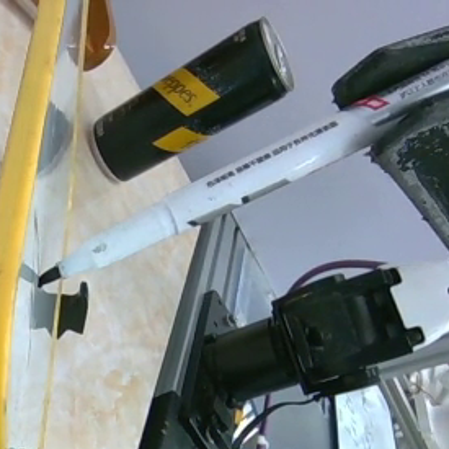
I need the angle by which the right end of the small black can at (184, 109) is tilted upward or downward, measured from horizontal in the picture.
Upward by 31°.
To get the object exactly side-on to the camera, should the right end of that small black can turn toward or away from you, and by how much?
Turn it away from me by 15°.
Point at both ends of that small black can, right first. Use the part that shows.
(283, 49) and (98, 161)
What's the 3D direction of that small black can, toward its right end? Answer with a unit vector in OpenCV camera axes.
x=0.88, y=-0.39, z=-0.27
